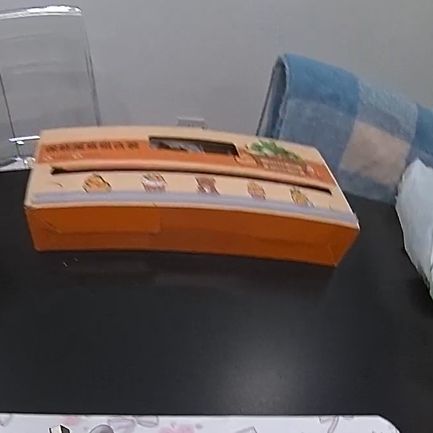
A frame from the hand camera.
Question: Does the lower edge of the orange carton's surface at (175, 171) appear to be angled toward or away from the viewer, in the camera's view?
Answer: toward the viewer

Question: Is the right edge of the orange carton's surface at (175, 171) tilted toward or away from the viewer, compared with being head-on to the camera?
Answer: away from the viewer

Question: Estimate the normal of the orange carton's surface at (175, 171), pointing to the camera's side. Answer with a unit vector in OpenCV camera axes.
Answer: x=0.20, y=-0.71, z=-0.68

